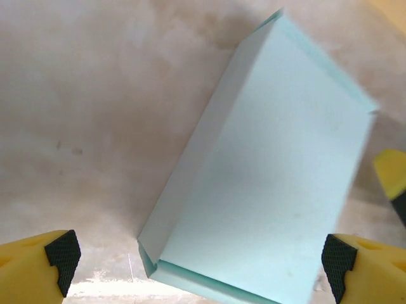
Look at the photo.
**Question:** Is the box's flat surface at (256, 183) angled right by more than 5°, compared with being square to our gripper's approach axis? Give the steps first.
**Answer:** Normal (right, down, forward): x=0.40, y=-0.01, z=-0.92
Fingers: x=-0.01, y=-0.43, z=0.90
Result: yes

